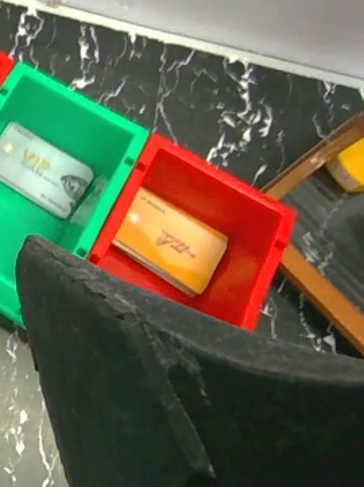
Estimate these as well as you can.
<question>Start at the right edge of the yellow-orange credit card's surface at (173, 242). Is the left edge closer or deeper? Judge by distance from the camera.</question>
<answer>closer</answer>
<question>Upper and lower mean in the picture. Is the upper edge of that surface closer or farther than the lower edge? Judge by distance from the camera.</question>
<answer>farther</answer>
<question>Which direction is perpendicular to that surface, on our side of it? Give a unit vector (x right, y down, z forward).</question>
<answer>(0.46, -0.28, -0.84)</answer>
